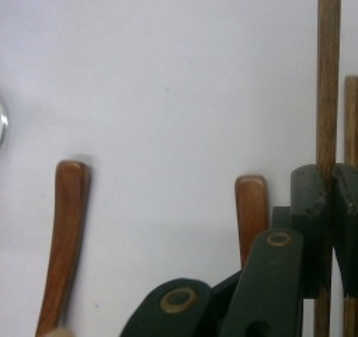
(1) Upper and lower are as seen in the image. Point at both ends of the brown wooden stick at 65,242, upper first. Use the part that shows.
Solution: 75,161 and 52,333
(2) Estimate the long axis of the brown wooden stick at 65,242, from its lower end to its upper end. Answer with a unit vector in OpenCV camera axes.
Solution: [0.10, -0.99, 0.05]
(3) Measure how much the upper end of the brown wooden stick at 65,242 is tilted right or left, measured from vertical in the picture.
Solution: 8 deg right
